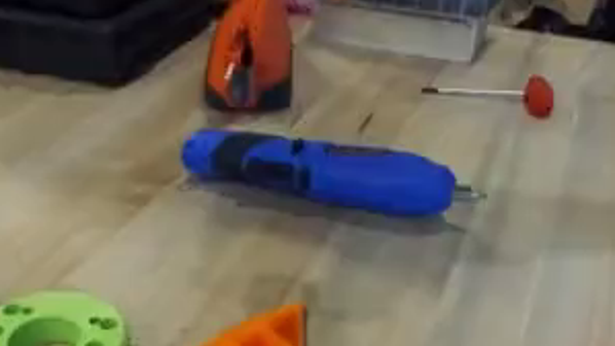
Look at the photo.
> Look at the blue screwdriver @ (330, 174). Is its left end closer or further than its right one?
further
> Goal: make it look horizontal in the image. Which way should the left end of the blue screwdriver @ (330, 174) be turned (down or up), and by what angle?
turn it 9° down
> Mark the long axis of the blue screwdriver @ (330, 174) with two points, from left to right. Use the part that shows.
(182, 150) and (480, 197)
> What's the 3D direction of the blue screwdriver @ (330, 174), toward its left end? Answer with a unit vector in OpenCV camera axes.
(-0.95, -0.15, 0.27)
